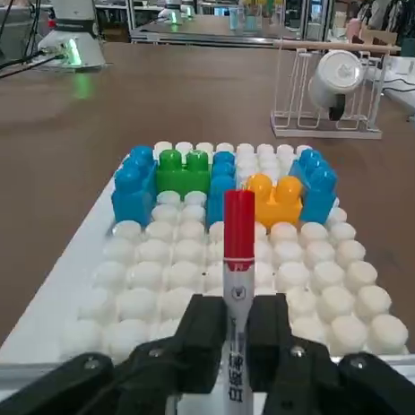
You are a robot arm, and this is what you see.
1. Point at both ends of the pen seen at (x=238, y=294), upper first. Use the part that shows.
(x=240, y=190) and (x=235, y=414)
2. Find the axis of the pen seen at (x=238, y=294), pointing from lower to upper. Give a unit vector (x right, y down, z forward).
(0.03, -1.00, 0.00)
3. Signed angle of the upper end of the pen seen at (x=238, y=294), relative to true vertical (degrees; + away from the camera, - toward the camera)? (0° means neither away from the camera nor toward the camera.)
32
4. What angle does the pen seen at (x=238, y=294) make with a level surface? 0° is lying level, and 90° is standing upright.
58°
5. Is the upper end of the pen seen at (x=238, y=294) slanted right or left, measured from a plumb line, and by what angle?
1° left
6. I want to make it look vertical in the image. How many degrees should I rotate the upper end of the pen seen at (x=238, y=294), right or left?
Turn it 1° left
